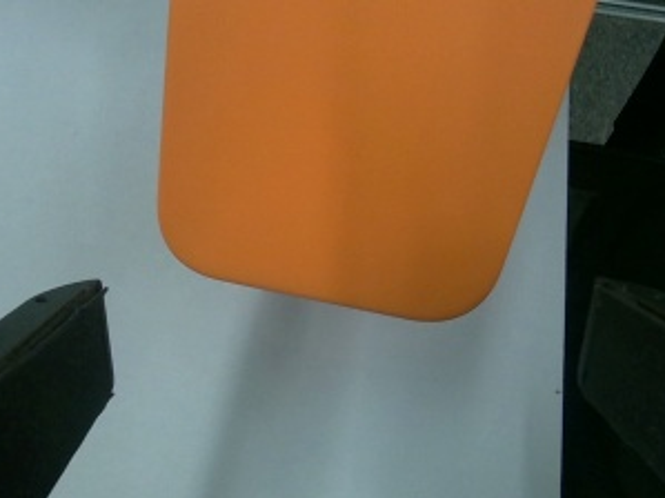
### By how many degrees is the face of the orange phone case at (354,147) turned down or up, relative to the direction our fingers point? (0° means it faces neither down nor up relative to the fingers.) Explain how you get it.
Normal (right, down, forward): x=-0.04, y=0.35, z=-0.94
Fingers: x=-0.08, y=-0.27, z=0.96
Result: Down by 5 deg

